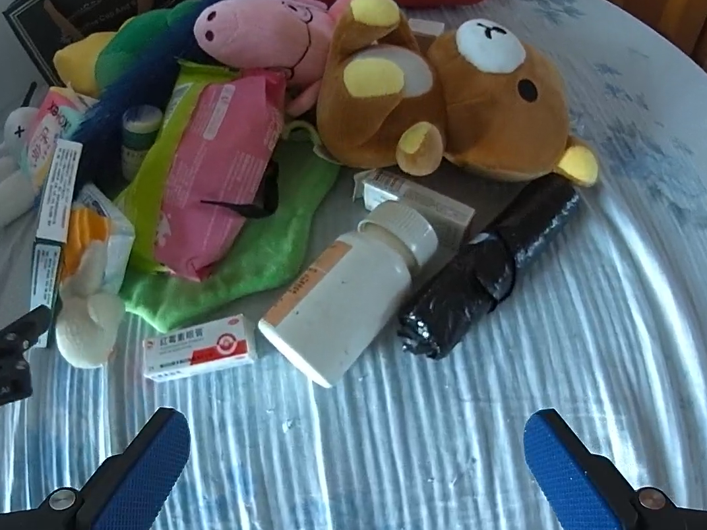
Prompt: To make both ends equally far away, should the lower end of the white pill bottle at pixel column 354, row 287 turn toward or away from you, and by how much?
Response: turn it 21 deg away from me

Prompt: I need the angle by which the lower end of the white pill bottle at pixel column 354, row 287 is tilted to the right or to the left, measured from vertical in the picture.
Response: 39 deg to the left

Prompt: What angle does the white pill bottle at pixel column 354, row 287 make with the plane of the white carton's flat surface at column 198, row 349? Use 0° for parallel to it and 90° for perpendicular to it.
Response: 4 deg

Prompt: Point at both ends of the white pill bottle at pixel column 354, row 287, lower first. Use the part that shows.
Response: column 293, row 364 and column 416, row 210

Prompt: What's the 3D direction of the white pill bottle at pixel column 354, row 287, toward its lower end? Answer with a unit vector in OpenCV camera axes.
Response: [-0.59, 0.71, -0.38]

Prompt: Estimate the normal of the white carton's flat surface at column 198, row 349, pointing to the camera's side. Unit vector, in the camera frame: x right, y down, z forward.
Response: [-0.09, -0.45, -0.89]

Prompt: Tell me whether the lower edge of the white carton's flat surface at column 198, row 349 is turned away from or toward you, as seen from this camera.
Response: toward me

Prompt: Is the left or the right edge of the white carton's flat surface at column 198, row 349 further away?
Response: the left edge

